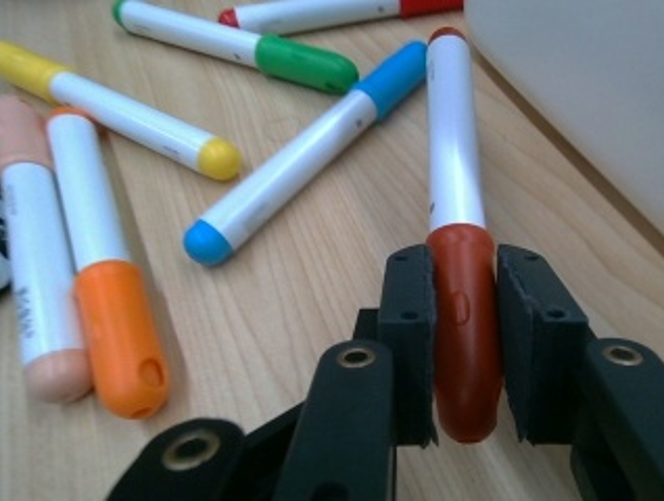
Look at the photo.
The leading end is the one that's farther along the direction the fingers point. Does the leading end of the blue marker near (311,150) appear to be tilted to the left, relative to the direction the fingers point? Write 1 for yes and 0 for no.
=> 0
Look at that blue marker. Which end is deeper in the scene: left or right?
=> The right end.
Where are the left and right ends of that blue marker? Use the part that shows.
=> (191,255) and (428,49)
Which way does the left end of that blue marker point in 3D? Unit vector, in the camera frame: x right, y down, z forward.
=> x=-0.64, y=0.69, z=-0.33
